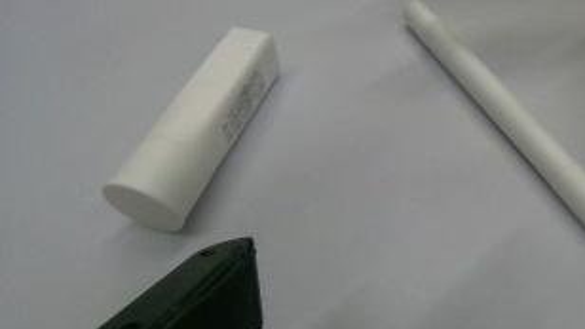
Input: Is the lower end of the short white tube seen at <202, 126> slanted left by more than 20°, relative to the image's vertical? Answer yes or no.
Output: Yes.
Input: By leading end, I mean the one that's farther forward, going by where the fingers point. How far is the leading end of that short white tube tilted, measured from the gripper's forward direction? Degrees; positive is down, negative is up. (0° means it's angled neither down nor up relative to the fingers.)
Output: -40
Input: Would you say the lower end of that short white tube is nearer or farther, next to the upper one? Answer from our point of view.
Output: Nearer.
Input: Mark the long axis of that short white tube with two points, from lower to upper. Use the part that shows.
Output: <138, 223> and <265, 32>
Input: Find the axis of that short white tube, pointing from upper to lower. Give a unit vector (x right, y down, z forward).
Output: [-0.35, 0.74, -0.57]
